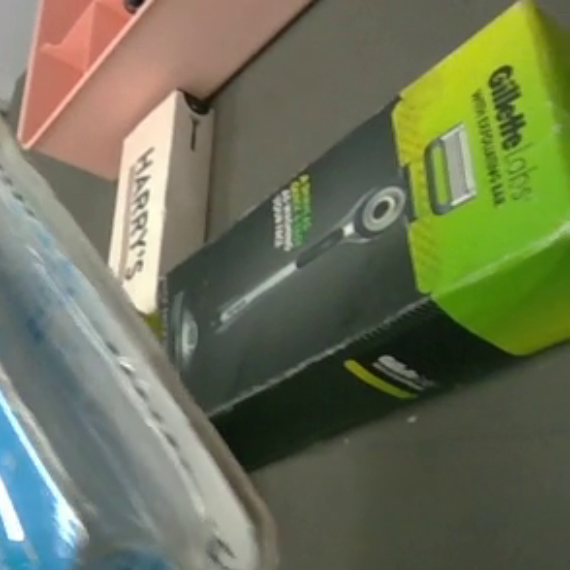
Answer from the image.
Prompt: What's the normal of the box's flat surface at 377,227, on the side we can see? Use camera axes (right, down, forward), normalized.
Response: (-0.69, -0.39, -0.61)

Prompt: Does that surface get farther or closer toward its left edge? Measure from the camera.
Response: Farther

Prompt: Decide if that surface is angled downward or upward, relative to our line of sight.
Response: Up

